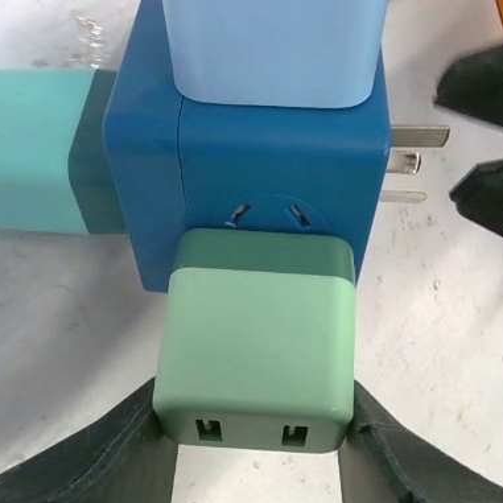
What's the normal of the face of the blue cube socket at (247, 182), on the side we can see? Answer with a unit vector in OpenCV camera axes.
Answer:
(-0.08, 0.75, -0.65)
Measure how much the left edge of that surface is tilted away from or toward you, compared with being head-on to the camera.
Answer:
away from me by 6 deg
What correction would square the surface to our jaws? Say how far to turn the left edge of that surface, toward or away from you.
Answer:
turn it toward me by 2 deg
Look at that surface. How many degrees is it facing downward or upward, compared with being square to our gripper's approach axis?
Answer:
downward by 5 deg
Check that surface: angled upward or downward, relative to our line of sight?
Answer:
downward
